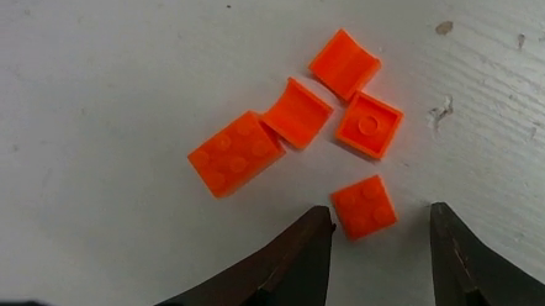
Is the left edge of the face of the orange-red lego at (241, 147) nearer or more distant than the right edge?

More distant.

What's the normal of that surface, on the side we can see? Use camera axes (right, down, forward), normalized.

x=-0.25, y=0.00, z=-0.97

